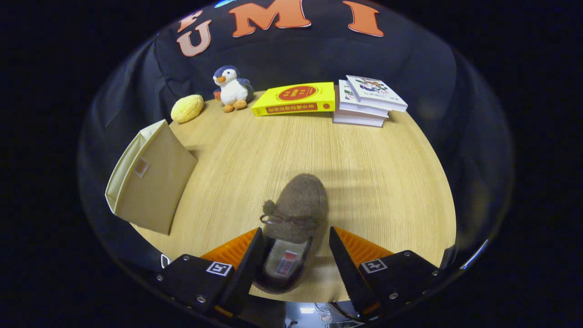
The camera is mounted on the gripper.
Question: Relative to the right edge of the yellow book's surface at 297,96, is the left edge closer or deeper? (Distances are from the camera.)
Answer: deeper

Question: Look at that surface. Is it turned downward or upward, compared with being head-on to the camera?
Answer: up

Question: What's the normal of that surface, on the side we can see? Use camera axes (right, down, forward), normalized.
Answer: (-0.24, -0.56, -0.79)

